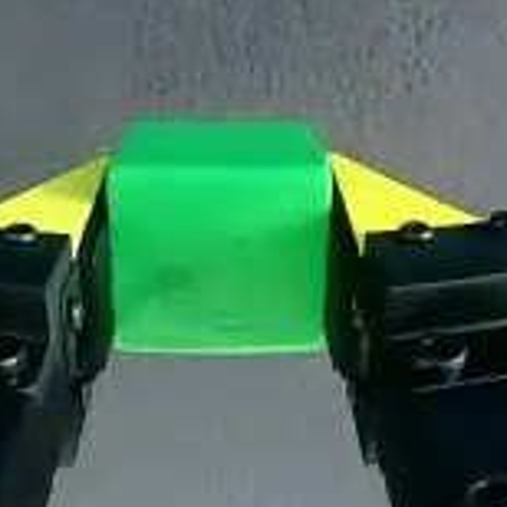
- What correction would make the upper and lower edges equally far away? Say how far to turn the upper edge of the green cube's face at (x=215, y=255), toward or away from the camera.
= Turn it away from the camera by 19 degrees
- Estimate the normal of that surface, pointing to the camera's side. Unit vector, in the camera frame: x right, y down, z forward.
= x=0.04, y=0.32, z=-0.95
